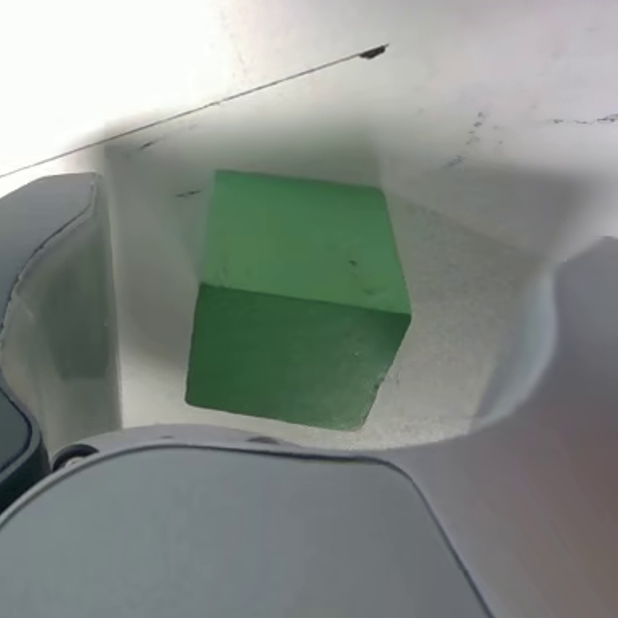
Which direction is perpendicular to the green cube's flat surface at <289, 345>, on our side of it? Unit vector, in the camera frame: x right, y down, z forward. x=0.06, y=0.62, z=-0.78
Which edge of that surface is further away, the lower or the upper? The lower edge
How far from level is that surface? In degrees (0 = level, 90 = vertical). 8°
